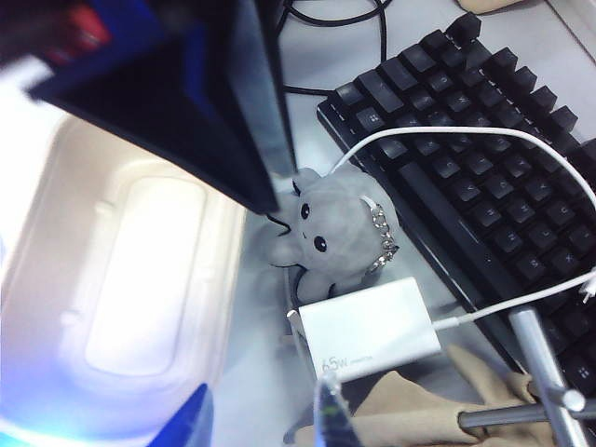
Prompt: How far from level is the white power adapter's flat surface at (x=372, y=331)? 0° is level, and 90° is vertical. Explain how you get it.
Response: Normal (right, down, forward): (-0.04, -0.39, -0.92)
Up: (0.07, -0.37, -0.93)
Result: 6 degrees

